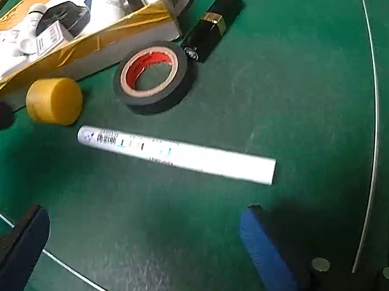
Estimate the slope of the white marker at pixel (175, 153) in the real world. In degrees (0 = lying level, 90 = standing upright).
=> 1 deg
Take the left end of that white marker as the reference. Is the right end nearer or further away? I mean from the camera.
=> nearer
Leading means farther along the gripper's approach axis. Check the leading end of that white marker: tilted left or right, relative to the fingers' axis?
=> left
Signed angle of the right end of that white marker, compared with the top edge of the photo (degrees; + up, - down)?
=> -12
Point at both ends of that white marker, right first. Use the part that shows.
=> (273, 174) and (78, 131)
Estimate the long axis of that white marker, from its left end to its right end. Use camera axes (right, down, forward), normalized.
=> (0.93, 0.18, -0.33)
